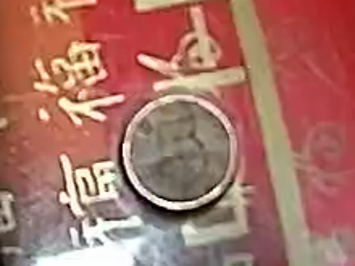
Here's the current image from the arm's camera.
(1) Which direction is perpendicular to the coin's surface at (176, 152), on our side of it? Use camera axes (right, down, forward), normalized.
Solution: (0.13, -0.23, -0.96)
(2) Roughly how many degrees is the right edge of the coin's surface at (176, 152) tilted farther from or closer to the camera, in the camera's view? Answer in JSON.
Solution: {"direction": "farther", "degrees": 8}
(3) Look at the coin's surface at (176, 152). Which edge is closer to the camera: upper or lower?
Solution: lower
